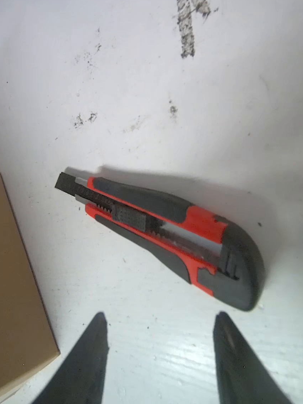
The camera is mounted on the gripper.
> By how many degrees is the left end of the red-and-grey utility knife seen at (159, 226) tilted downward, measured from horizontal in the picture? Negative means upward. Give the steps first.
Ends: left (58, 176); right (265, 280)
Result: -27
